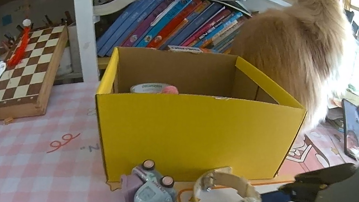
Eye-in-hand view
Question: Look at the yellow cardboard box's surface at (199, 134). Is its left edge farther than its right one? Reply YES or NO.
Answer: NO

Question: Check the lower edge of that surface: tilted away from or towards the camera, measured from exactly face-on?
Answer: away from the camera

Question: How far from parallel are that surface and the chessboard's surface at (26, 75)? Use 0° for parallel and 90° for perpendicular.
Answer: 65 degrees

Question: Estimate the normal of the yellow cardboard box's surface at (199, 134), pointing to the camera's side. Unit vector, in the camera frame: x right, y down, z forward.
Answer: (0.17, 0.45, -0.88)

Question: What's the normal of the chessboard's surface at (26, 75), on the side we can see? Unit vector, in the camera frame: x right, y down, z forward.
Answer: (0.18, -0.61, -0.77)

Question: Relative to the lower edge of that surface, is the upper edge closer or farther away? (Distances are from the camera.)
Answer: farther away

